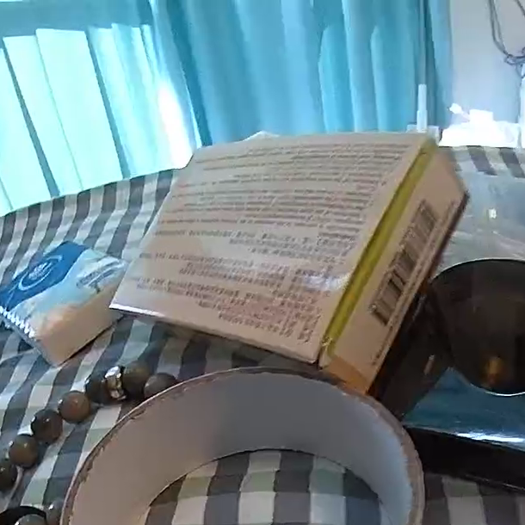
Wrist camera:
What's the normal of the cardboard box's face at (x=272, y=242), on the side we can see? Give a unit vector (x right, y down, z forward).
(-0.62, -0.47, -0.63)
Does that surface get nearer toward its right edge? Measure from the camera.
Yes
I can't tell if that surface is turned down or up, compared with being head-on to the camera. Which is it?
Up
